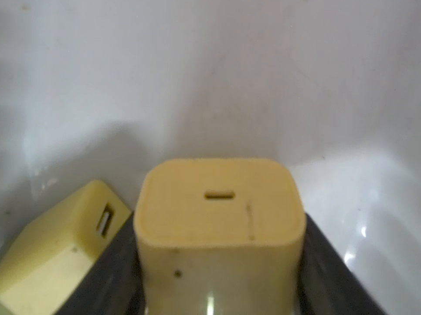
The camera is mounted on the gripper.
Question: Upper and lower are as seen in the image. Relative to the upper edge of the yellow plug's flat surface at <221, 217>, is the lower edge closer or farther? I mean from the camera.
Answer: Closer.

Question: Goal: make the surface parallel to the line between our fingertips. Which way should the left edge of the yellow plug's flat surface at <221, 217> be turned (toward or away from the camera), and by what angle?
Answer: Turn it away from the camera by 1°.

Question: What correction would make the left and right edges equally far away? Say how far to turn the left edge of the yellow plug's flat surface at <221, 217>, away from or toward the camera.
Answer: Turn it away from the camera by 2°.

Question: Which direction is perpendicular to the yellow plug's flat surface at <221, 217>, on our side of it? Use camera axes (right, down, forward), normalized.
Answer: x=0.00, y=-0.72, z=-0.69

